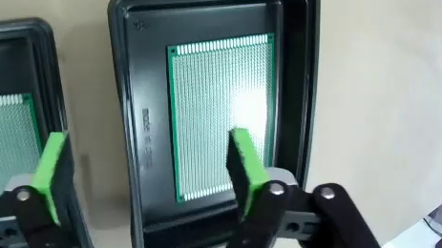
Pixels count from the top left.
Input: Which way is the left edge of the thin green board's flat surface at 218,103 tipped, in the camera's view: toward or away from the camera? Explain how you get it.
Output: Normal (right, down, forward): x=0.43, y=0.39, z=-0.81
Result: Toward
